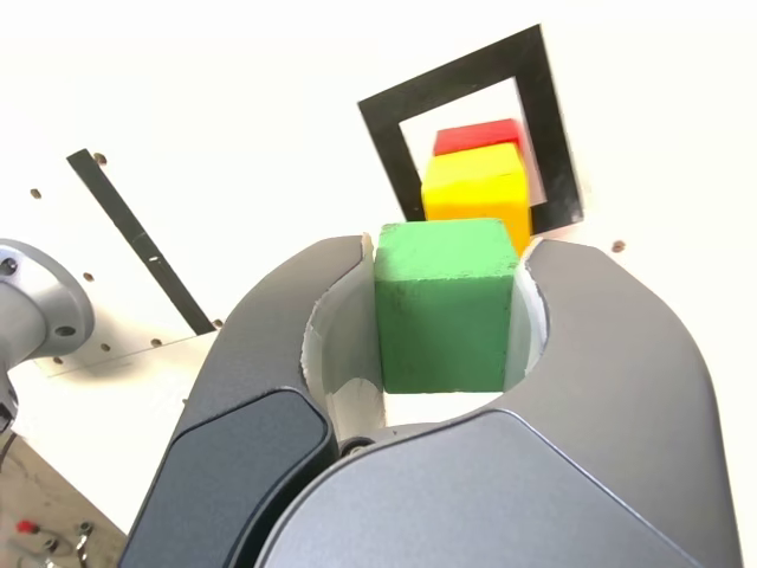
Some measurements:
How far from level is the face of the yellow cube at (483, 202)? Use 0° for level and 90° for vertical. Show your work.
Normal (right, down, forward): (-0.14, 0.50, -0.85)
Up: (-0.15, 0.52, -0.84)
Result: 1°.
